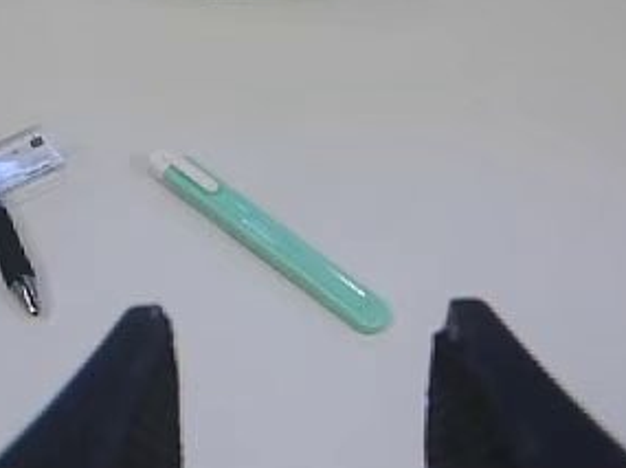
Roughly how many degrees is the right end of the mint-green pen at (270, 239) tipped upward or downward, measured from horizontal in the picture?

36 deg down.

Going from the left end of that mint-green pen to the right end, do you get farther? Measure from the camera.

Nope.

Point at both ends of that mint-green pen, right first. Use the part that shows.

(387, 326) and (154, 154)

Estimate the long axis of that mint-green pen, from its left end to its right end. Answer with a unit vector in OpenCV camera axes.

x=0.76, y=0.55, z=-0.34

